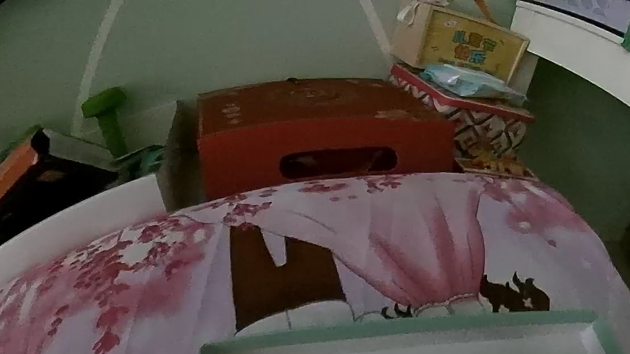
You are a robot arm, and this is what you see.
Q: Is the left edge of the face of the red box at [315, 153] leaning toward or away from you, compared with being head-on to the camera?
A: Toward me.
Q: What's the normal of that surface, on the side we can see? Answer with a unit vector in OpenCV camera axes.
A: x=0.27, y=0.13, z=-0.95
